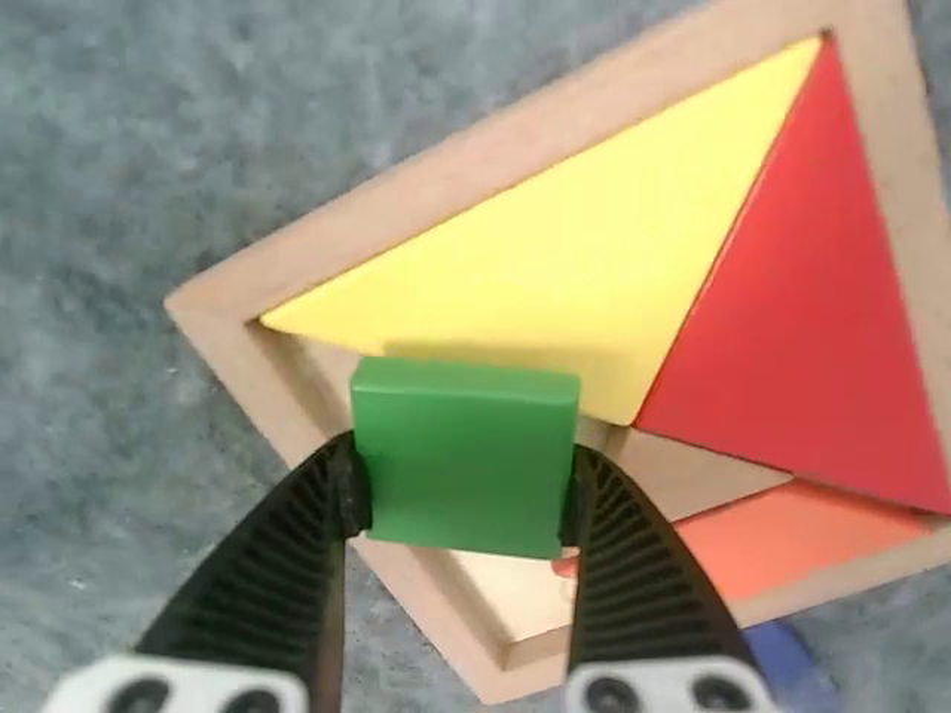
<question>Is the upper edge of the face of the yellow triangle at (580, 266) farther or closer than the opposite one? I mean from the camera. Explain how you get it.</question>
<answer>Normal (right, down, forward): [-0.04, 0.45, -0.89]
Result: closer</answer>
